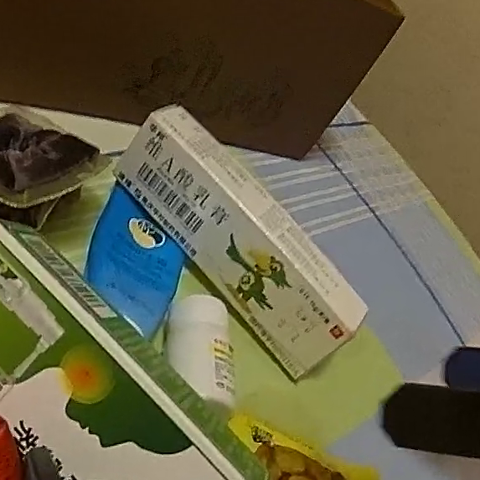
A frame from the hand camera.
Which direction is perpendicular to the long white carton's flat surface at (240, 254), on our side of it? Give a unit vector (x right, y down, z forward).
x=-0.43, y=0.32, z=-0.84

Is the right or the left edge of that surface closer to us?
the right edge

